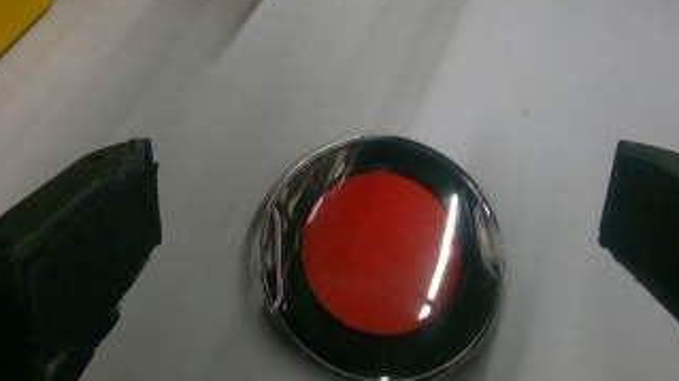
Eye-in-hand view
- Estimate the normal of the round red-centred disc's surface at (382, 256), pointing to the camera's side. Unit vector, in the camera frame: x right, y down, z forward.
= (0.06, -0.31, -0.95)
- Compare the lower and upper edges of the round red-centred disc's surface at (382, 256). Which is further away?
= The upper edge.
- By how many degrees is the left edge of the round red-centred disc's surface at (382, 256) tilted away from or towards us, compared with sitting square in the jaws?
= 3 deg towards us.
